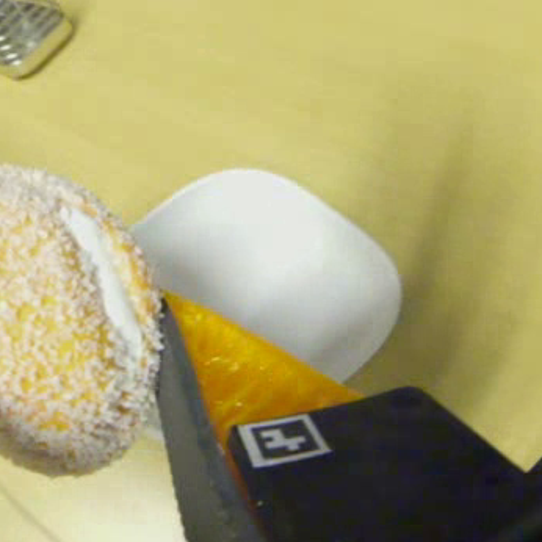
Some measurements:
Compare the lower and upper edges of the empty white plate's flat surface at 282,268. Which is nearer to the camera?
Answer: the lower edge
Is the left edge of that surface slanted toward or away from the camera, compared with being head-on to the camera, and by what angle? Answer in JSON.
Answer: {"direction": "away", "degrees": 3}
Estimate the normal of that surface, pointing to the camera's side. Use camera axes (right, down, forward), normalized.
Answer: (-0.07, -0.29, -0.95)
